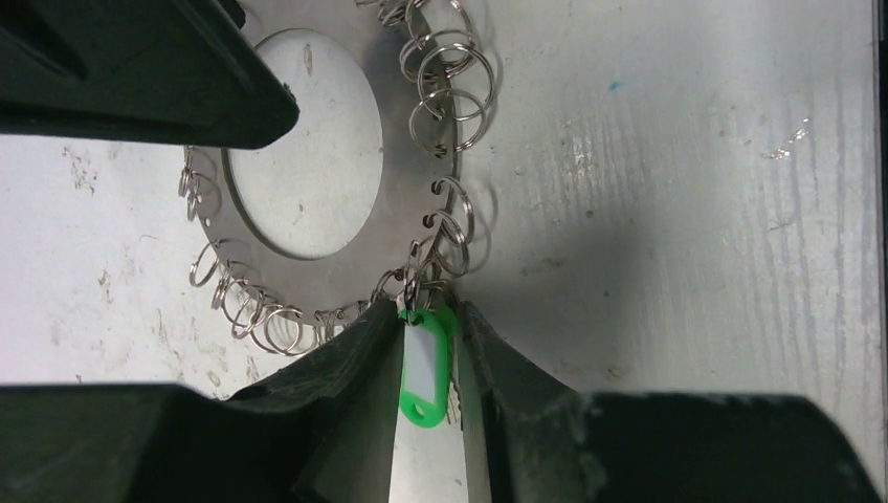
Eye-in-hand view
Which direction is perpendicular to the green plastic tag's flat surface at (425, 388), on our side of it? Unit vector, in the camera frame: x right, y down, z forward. x=-0.53, y=0.18, z=-0.83
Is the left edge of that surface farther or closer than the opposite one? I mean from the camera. farther
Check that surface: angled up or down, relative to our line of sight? down
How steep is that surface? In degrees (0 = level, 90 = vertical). 4 degrees
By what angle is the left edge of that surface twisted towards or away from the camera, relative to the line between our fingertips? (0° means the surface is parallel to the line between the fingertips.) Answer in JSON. {"direction": "away", "degrees": 32}
